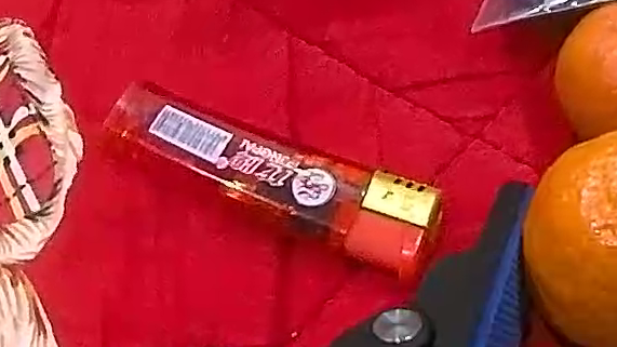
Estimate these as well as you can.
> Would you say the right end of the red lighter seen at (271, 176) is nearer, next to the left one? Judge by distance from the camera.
yep
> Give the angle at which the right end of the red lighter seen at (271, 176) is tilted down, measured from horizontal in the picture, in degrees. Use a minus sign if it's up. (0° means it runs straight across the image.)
23
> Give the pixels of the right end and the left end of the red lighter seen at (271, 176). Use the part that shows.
(436, 240) and (114, 100)
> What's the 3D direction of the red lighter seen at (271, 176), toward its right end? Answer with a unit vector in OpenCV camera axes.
[0.86, 0.32, -0.39]
